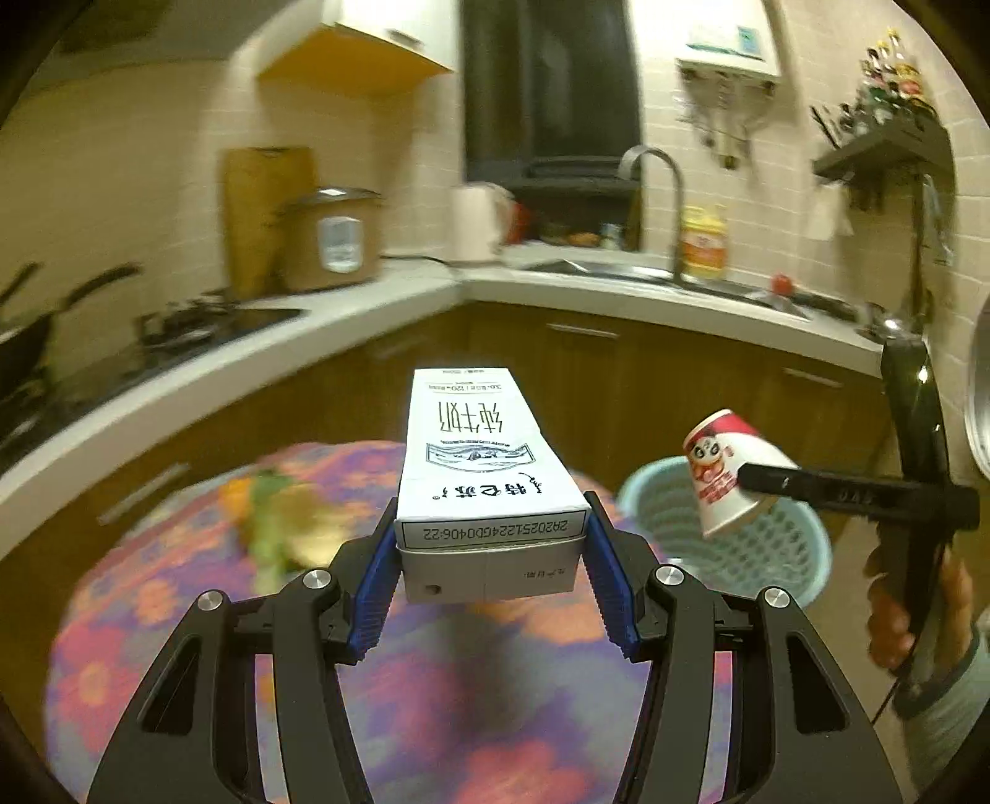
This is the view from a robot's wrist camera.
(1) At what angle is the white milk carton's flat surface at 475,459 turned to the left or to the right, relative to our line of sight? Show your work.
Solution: Normal (right, down, forward): (0.05, -0.90, -0.43)
Result: To the right by 2°
